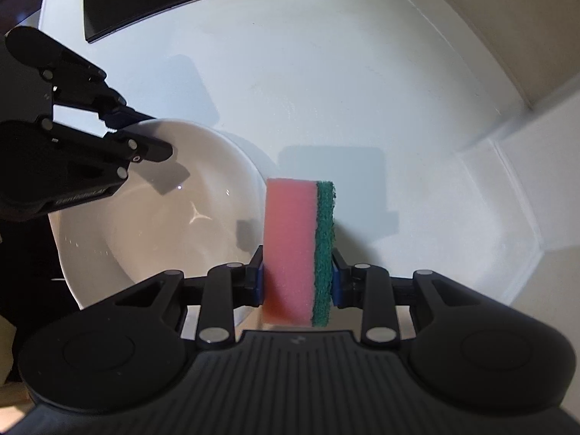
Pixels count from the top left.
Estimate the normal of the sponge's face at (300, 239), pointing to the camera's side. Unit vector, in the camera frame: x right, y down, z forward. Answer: x=-0.05, y=-0.07, z=-1.00
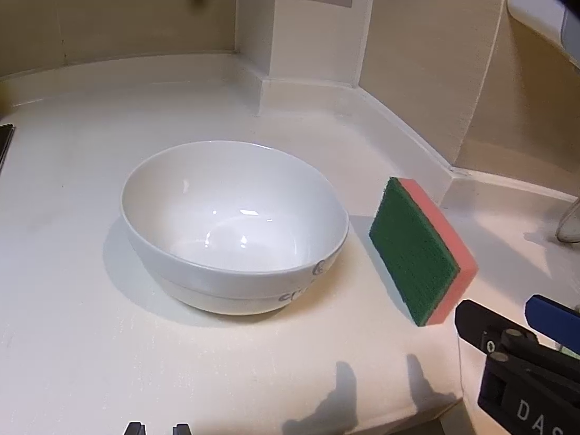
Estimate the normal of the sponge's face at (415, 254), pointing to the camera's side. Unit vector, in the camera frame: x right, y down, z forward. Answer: x=-0.93, y=0.04, z=-0.38
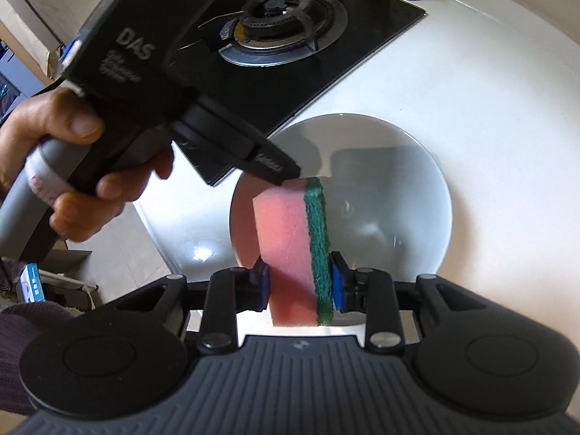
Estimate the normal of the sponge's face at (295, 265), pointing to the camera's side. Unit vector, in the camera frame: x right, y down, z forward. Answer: x=-0.12, y=0.10, z=-0.99
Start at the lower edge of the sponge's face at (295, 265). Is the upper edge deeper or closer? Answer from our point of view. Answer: closer
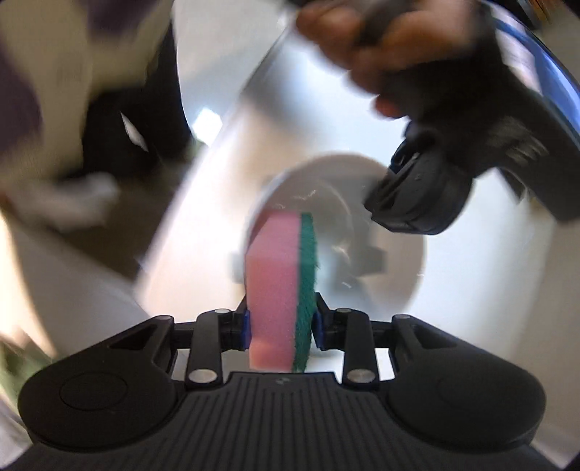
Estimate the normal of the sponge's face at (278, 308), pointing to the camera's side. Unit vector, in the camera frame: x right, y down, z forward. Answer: x=-0.06, y=0.11, z=-0.99
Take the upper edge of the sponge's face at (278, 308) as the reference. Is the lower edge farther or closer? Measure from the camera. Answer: farther
